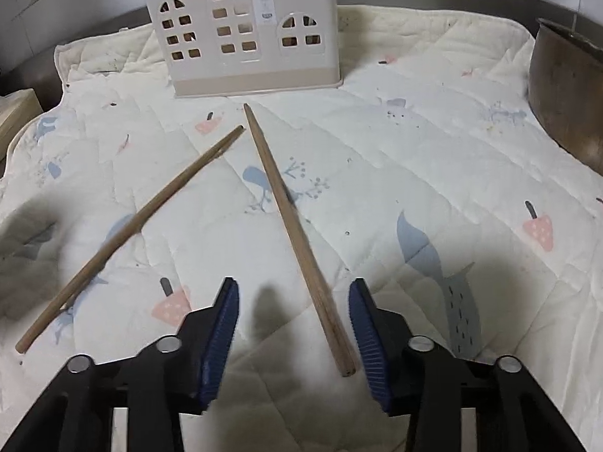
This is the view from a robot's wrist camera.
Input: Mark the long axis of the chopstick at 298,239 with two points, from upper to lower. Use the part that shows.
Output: 245,103 and 351,374
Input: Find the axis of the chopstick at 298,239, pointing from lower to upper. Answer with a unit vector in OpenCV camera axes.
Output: x=-0.30, y=-0.72, z=0.62
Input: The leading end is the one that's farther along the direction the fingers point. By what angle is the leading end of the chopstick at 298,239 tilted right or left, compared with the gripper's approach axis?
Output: 19 deg left
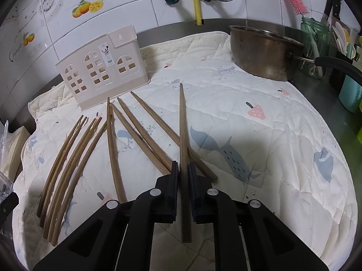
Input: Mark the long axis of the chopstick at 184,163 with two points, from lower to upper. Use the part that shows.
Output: 186,242 and 181,83
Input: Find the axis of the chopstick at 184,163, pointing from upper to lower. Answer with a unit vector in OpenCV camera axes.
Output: x=0.01, y=0.71, z=-0.71
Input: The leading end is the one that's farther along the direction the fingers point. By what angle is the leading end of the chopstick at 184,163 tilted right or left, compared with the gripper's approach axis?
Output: 1 deg left
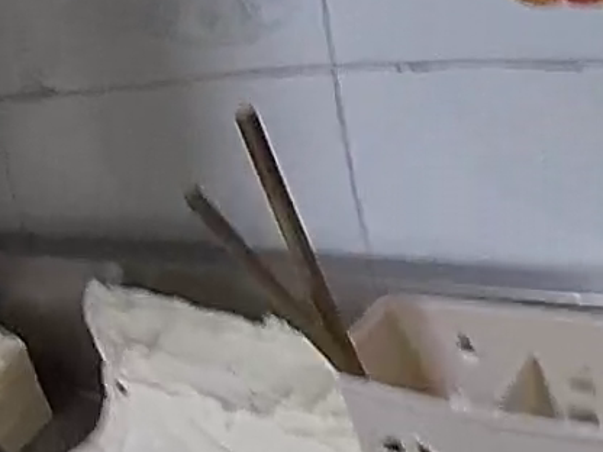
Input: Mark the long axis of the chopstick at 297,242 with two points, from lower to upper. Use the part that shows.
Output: 358,378 and 242,105
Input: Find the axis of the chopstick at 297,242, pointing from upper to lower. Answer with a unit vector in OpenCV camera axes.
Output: x=0.39, y=0.88, z=0.26
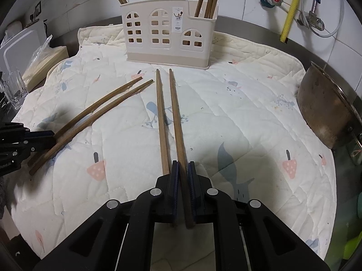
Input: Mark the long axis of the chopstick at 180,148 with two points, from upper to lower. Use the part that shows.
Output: 170,68 and 190,228
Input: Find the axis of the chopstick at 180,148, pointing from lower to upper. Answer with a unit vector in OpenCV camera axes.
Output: x=-0.11, y=-0.80, z=0.59
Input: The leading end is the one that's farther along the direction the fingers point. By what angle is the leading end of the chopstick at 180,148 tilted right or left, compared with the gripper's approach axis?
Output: 8 deg left
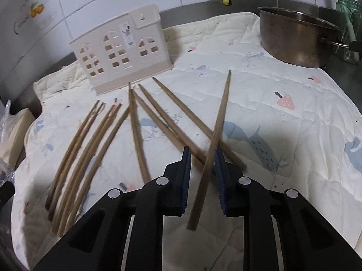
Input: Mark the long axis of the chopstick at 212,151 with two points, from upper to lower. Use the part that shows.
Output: 230,71 and 190,230
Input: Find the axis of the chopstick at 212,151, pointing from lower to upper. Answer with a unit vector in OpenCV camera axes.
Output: x=0.33, y=-0.76, z=0.56
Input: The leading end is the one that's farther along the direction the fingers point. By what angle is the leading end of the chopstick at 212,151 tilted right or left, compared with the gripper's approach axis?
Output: 16 deg right
